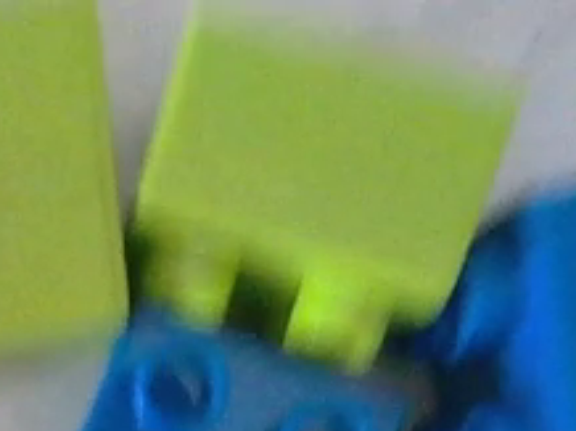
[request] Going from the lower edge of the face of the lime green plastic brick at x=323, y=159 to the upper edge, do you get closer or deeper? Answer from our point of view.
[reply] deeper
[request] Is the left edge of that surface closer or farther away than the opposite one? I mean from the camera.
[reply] closer
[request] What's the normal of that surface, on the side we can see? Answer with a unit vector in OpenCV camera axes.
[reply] (0.22, -0.20, -0.95)
